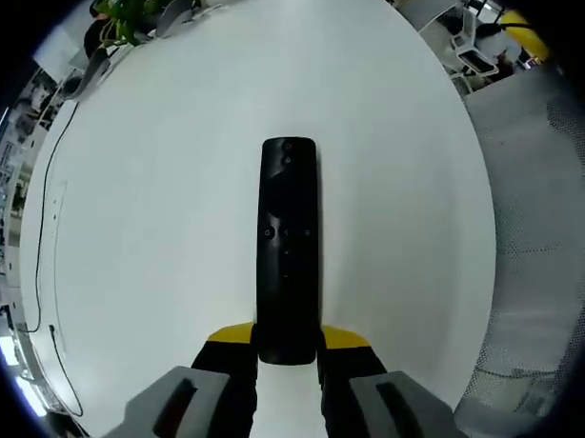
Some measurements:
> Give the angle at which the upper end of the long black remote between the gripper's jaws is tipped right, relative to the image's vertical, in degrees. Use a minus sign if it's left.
2
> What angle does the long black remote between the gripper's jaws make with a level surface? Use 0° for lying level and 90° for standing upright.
0°.
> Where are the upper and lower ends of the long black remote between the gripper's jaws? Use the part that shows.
(292, 137) and (286, 364)
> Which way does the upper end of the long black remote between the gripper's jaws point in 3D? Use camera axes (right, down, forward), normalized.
[0.02, -0.98, 0.19]
